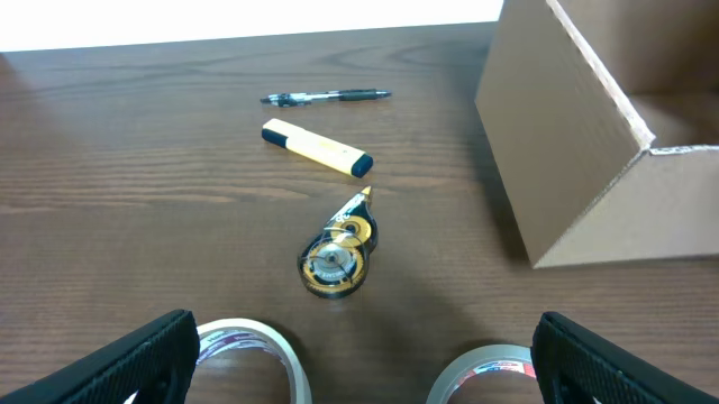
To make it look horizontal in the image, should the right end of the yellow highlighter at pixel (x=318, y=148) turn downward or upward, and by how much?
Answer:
Turn it 23 degrees upward
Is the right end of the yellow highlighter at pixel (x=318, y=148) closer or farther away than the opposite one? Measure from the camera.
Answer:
Closer
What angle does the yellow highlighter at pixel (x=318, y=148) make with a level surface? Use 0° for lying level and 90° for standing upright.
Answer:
0 degrees
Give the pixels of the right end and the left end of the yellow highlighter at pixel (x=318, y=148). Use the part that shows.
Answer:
(x=370, y=170) and (x=263, y=125)
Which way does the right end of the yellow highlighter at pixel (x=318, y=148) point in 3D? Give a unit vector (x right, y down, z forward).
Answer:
x=0.82, y=0.38, z=-0.43
